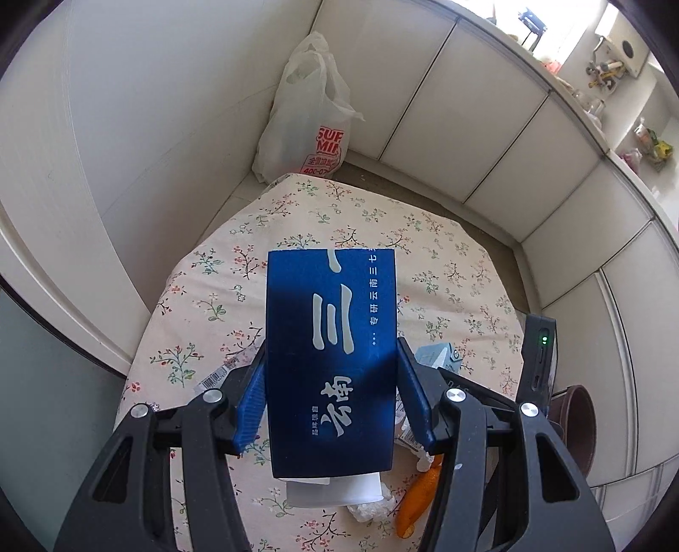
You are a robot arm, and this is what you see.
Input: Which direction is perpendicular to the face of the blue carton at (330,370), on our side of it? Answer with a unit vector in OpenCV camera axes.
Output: [0.08, -0.23, -0.97]
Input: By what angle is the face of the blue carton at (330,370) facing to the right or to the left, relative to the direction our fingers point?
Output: 3° to the right.
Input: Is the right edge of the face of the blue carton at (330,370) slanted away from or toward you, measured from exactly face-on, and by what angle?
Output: 3° away from me.
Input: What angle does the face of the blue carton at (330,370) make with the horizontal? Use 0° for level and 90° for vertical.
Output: 25°.
